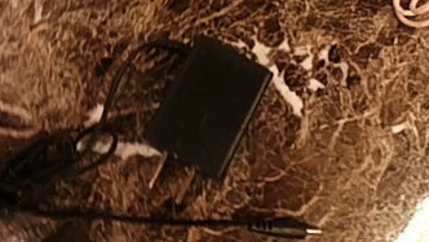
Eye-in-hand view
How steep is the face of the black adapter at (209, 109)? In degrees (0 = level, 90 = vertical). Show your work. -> Normal (right, down, forward): x=0.13, y=-0.14, z=-0.98
Up: x=0.13, y=-0.14, z=-0.98
Result: 0°
